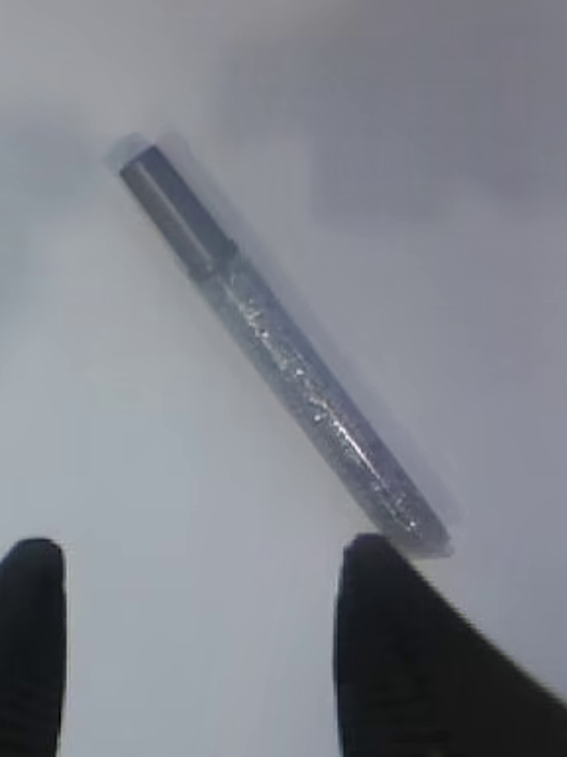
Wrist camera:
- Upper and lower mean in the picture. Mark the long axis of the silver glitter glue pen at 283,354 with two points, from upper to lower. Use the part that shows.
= 137,155 and 435,561
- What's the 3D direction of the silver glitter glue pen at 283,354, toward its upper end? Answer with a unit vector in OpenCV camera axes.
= x=-0.57, y=-0.77, z=-0.29
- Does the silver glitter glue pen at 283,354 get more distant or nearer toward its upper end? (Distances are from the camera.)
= nearer
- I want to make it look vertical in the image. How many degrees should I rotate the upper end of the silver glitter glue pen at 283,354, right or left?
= turn it right by 36 degrees
